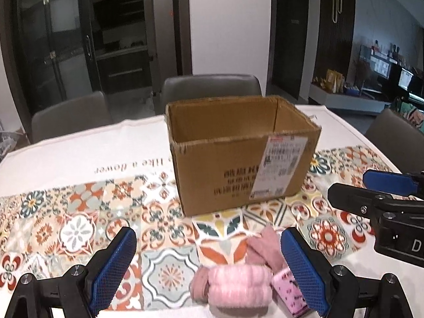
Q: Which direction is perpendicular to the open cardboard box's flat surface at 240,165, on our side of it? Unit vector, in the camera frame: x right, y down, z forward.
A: x=0.23, y=0.60, z=-0.77
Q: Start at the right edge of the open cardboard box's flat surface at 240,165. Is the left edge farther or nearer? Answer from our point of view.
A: nearer
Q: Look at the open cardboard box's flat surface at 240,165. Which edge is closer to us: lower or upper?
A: upper
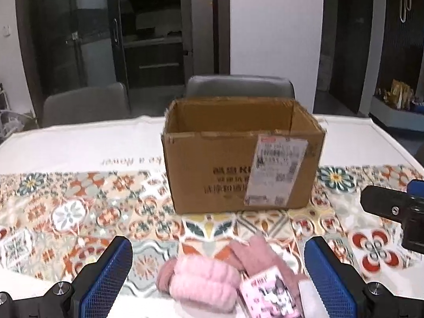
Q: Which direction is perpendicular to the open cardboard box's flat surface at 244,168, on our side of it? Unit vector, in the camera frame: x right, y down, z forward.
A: x=0.02, y=0.55, z=-0.84
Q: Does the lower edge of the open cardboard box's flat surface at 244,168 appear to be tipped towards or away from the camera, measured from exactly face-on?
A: away
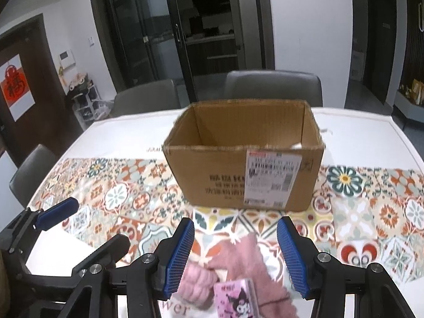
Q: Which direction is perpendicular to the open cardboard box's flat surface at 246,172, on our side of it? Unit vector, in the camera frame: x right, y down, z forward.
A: x=-0.23, y=0.68, z=-0.70
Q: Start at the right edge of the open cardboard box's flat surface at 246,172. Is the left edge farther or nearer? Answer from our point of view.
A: farther
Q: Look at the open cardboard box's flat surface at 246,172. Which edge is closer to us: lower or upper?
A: upper
